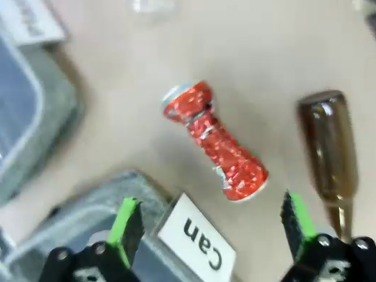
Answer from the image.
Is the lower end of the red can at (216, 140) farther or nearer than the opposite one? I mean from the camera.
Farther
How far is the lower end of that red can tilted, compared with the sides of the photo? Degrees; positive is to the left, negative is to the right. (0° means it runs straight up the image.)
-35
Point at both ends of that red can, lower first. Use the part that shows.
(254, 195) and (177, 85)
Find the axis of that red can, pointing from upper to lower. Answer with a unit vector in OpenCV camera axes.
x=0.58, y=0.79, z=0.18
